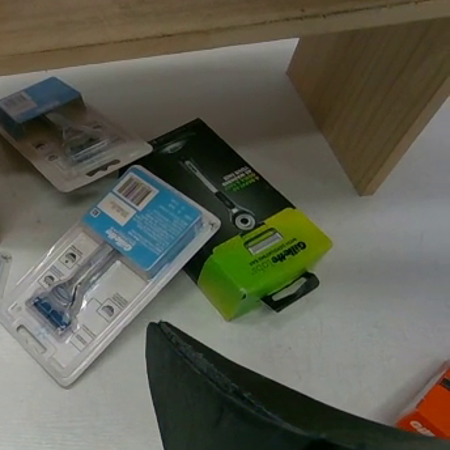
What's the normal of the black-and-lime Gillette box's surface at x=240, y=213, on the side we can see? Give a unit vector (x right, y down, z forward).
x=0.22, y=-0.57, z=-0.79
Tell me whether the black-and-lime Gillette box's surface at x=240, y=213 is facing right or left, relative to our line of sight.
Right
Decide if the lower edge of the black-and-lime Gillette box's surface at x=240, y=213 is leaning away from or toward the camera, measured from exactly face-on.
Toward the camera
